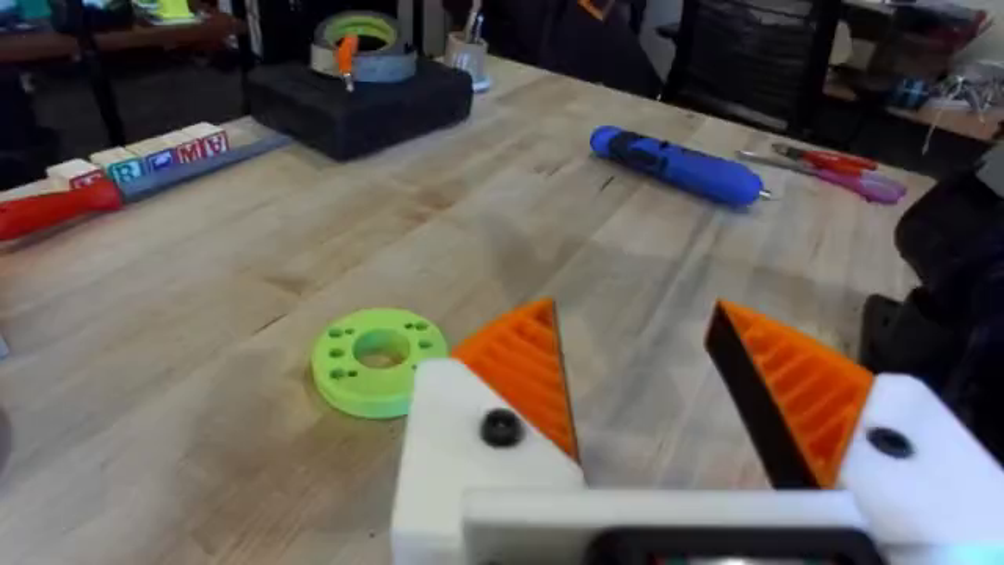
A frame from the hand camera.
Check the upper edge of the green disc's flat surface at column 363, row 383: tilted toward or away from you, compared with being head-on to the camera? away
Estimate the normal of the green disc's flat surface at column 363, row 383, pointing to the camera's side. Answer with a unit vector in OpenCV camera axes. x=0.10, y=-0.80, z=-0.59
